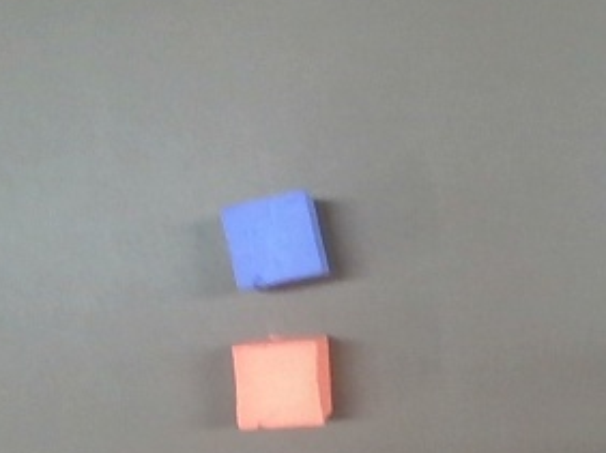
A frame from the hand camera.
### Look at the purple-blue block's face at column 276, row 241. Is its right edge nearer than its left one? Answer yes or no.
yes

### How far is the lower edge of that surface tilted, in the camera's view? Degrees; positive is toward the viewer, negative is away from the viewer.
1

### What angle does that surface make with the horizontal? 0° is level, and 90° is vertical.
1°

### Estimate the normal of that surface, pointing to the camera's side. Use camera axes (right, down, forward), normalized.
x=-0.14, y=-0.04, z=-0.99

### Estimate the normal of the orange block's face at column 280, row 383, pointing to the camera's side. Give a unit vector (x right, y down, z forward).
x=-0.12, y=-0.09, z=-0.99

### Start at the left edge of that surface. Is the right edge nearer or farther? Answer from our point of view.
nearer

